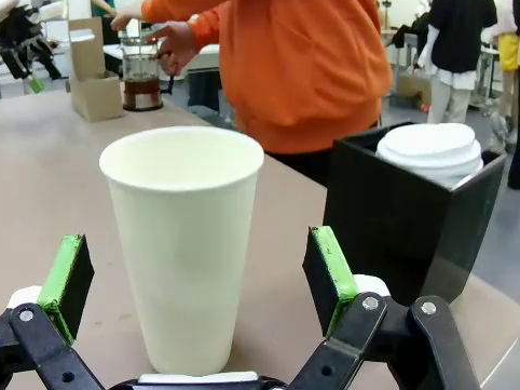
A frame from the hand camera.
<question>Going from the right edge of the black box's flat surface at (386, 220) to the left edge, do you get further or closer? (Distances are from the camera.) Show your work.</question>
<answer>Normal (right, down, forward): x=-0.80, y=0.26, z=-0.55
Result: Further.</answer>
